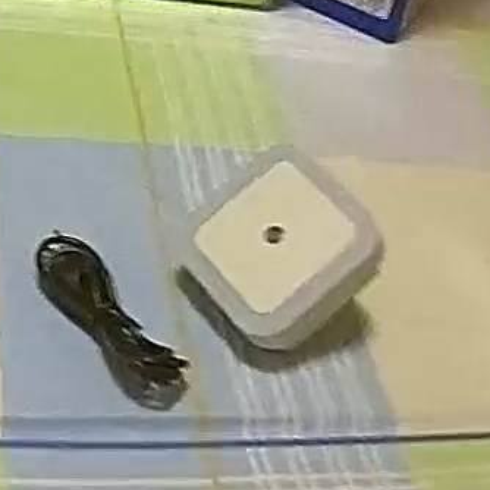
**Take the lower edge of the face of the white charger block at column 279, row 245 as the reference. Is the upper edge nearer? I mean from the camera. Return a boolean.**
False

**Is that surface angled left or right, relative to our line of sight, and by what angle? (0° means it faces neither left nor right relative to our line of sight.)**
16° left.

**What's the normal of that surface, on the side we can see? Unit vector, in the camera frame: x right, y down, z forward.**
(-0.28, -0.45, -0.85)

